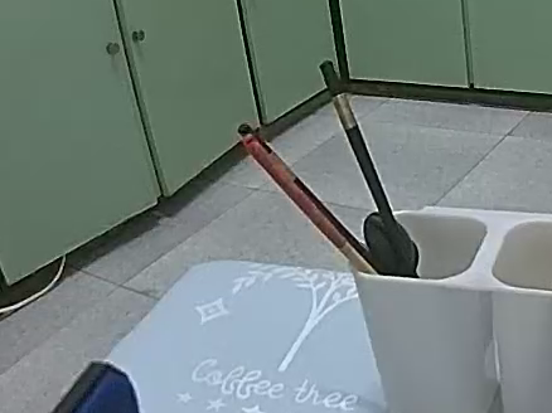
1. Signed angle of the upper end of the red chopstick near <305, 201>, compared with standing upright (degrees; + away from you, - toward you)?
-7
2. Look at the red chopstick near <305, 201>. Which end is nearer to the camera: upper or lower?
The upper end.
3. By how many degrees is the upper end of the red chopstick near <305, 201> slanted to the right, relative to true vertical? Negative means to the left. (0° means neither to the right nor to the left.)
-27
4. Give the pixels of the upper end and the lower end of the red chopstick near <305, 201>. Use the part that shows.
<238, 127> and <373, 274>
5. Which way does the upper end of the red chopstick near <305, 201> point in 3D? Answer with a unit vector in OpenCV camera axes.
x=-0.61, y=-0.63, z=-0.48
